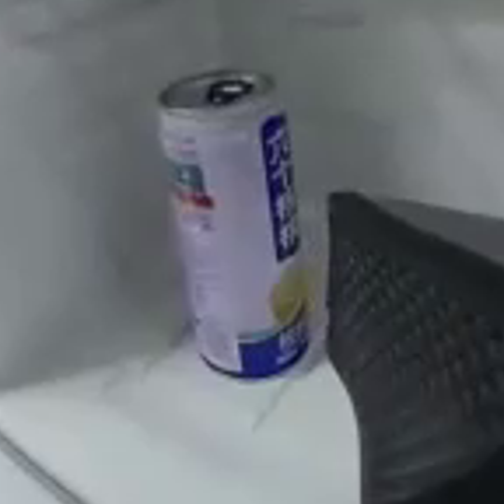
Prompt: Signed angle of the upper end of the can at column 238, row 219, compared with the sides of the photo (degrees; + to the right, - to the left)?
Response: -9

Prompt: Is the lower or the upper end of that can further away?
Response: The lower end.

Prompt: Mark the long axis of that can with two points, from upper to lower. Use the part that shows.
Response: column 213, row 71 and column 264, row 379

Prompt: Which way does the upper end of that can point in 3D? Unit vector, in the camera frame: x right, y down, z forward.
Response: (-0.13, -0.82, -0.56)

